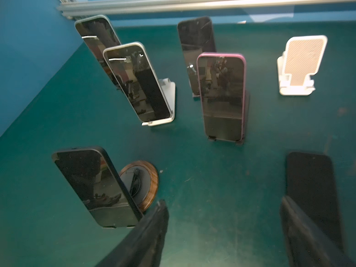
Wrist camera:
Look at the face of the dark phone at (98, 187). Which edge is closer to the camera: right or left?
the right edge

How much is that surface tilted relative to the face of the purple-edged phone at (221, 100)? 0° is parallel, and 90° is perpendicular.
14°

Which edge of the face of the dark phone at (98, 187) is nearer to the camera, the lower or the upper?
the upper edge

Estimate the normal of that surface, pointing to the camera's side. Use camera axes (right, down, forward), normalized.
[-0.25, 0.51, -0.82]

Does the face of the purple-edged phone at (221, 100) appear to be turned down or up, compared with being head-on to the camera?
down

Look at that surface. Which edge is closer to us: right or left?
the right edge

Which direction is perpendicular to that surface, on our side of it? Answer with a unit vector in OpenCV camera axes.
[-0.41, 0.61, -0.68]

